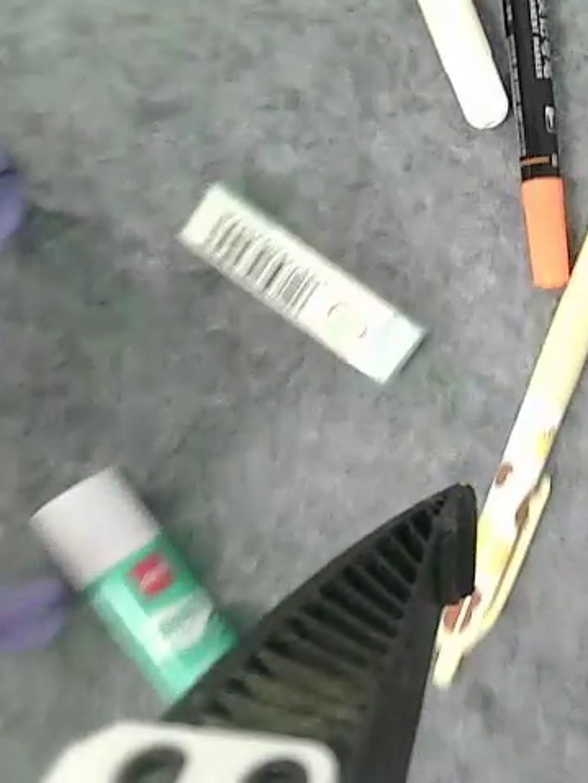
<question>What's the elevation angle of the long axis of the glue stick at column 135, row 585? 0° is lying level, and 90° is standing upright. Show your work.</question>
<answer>Ends: lower column 202, row 678; upper column 66, row 490
Axis, upper to lower (right, down, forward): (0.55, 0.82, -0.15)
Up: (-0.28, 0.08, -0.96)
Result: 3 degrees.</answer>
